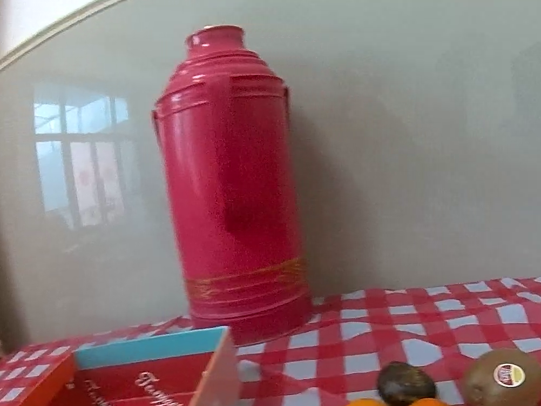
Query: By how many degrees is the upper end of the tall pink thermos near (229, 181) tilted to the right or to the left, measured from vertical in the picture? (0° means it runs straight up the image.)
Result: left by 8 degrees
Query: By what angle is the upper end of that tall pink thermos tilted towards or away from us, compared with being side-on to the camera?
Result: towards by 1 degree
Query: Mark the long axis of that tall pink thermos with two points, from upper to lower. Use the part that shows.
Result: (214, 25) and (257, 339)
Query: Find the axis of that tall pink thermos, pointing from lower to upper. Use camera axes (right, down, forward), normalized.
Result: [-0.14, -0.99, -0.08]
